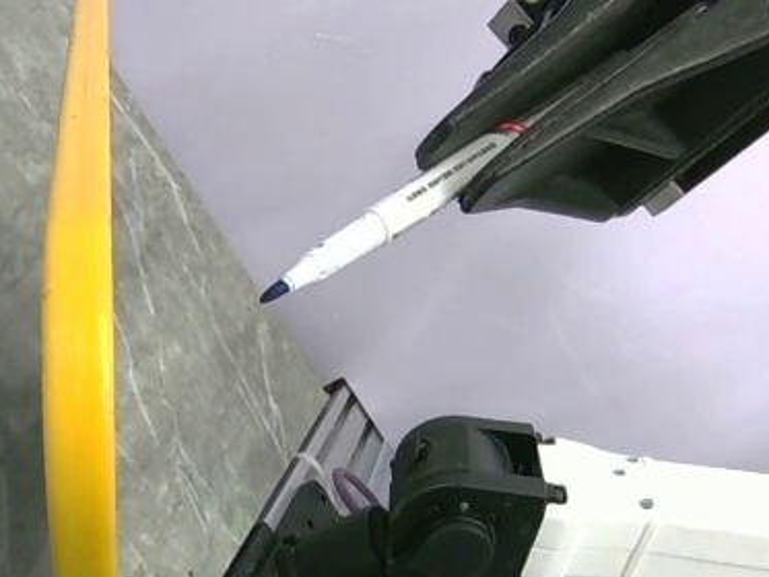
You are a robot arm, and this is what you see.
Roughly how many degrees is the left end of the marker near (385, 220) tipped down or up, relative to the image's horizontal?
34° down
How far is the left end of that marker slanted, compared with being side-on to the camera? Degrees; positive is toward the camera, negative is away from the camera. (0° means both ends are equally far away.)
33
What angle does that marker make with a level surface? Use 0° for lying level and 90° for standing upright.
48°
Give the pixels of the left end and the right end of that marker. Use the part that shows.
(262, 303) and (526, 125)
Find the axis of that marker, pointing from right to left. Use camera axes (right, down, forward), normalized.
x=-0.72, y=0.49, z=-0.50
